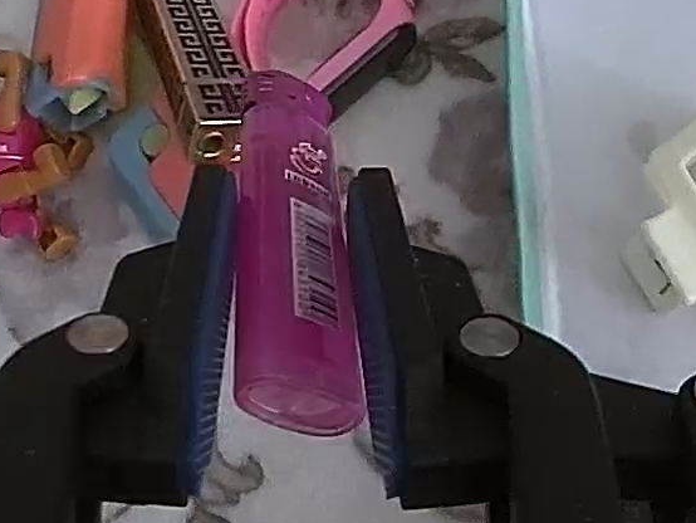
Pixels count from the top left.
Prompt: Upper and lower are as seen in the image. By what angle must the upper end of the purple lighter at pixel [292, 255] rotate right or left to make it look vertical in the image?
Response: turn it 3 degrees right

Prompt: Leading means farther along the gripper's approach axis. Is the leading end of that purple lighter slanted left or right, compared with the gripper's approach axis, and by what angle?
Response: 2 degrees left

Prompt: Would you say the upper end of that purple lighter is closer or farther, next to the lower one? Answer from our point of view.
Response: farther

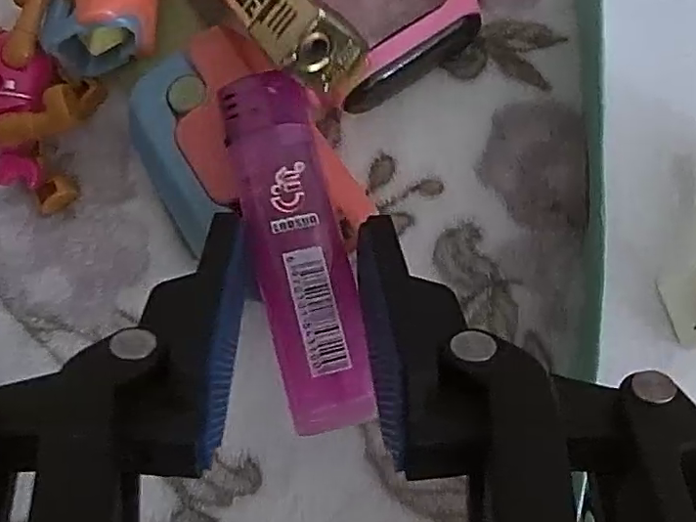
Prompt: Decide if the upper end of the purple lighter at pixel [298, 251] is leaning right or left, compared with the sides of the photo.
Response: left

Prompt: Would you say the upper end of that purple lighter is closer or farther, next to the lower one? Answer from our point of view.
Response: farther

